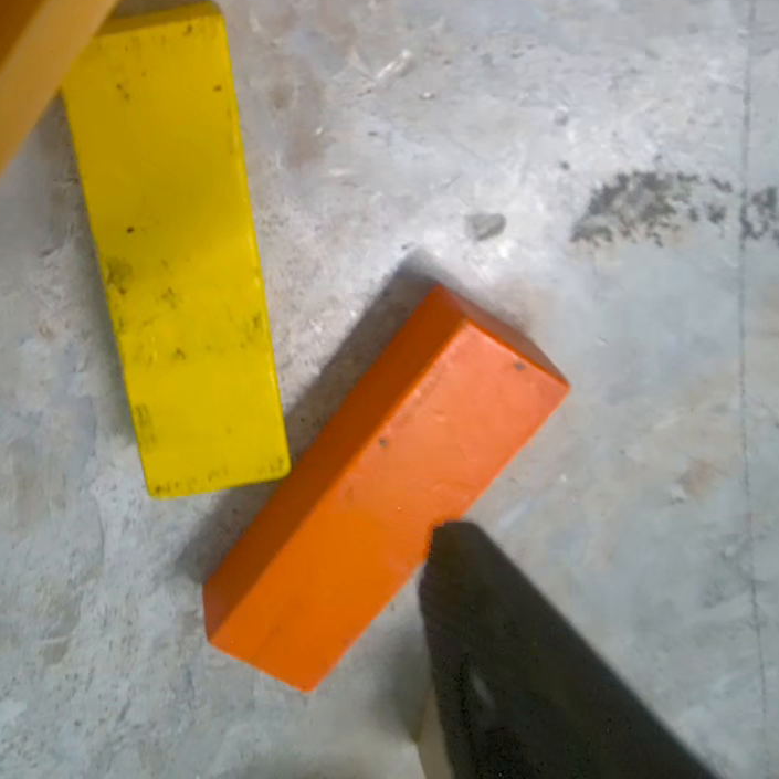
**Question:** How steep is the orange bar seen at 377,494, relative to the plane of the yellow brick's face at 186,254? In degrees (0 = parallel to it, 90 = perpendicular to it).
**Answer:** 0 degrees

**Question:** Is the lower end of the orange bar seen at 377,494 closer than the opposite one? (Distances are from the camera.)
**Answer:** no

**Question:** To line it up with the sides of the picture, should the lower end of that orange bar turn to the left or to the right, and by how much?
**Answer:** turn it right by 39 degrees

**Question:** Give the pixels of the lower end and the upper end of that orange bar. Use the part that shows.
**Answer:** 233,672 and 511,327

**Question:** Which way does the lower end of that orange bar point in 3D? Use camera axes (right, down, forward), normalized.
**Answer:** (-0.62, 0.72, 0.31)

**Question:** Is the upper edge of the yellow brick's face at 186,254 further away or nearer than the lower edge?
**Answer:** nearer

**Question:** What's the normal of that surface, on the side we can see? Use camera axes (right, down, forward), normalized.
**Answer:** (0.27, 0.56, -0.78)

